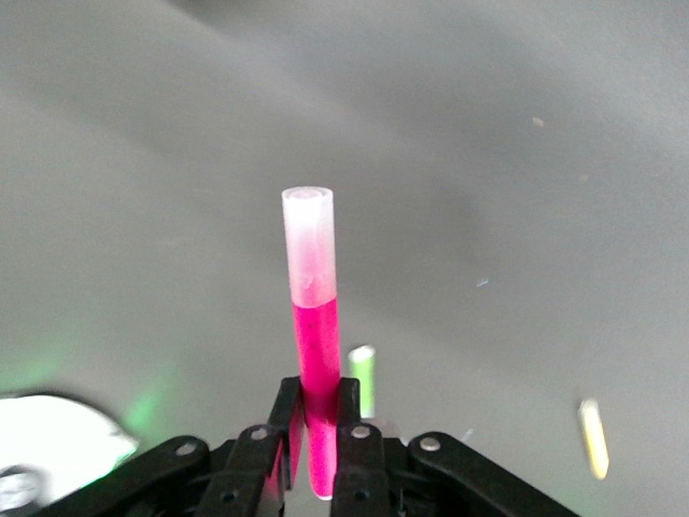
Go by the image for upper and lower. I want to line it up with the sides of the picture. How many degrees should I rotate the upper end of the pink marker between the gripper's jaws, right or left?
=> turn it 3° right
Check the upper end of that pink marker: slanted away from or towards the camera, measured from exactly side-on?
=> towards the camera
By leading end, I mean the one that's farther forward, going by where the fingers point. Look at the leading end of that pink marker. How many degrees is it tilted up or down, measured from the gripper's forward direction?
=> 75° down
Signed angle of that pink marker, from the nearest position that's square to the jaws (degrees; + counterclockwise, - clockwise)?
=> 0
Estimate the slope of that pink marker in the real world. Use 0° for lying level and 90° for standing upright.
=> 17°
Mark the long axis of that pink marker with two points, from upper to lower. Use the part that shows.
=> (309, 187) and (324, 499)
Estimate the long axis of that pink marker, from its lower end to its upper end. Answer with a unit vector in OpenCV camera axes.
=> (-0.02, -0.94, -0.34)
